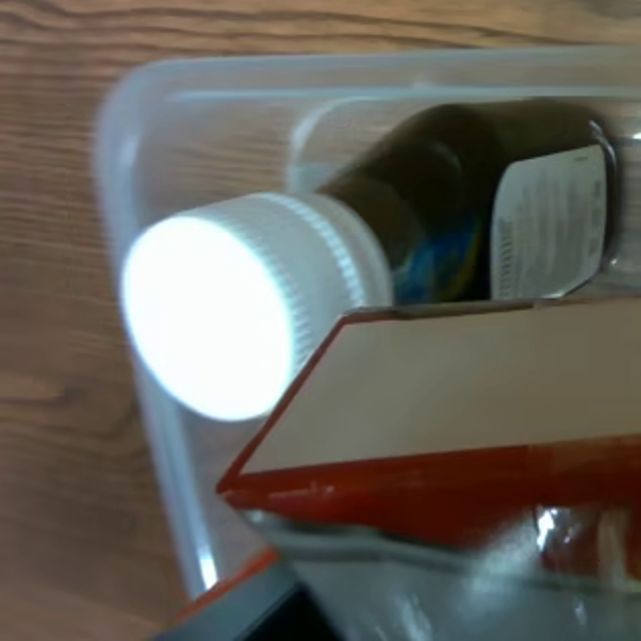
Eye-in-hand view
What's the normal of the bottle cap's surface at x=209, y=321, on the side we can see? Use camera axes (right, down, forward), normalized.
(-0.64, 0.33, -0.69)
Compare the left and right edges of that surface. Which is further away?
left
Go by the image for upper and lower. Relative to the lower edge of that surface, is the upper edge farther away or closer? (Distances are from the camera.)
closer
